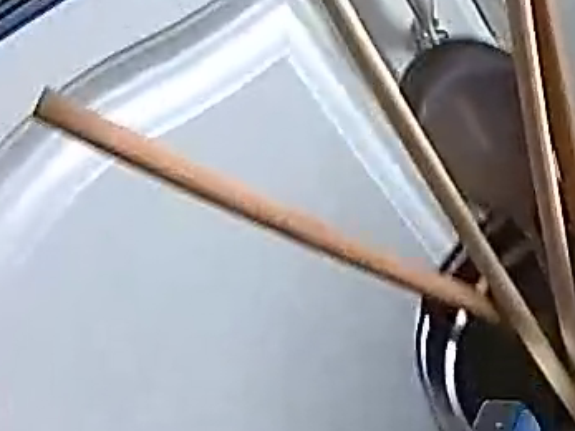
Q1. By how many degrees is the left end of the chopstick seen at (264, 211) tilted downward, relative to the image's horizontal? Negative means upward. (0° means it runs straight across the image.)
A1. -25

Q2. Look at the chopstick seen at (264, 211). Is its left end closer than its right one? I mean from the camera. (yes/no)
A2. yes

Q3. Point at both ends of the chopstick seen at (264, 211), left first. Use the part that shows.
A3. (37, 102) and (497, 313)

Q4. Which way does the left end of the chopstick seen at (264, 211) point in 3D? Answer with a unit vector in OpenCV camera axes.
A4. x=-0.89, y=-0.39, z=-0.23

